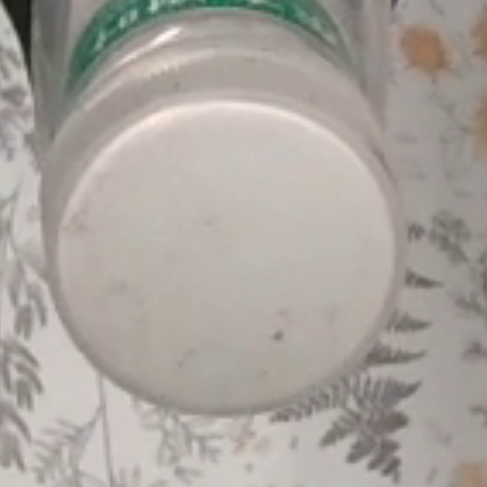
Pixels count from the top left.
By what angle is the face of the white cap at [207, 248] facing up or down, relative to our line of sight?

Down by 22°

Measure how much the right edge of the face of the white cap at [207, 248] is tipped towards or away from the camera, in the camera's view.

Away from the camera by 3°

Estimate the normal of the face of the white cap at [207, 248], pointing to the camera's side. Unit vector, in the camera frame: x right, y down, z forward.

(0.07, 0.38, -0.92)

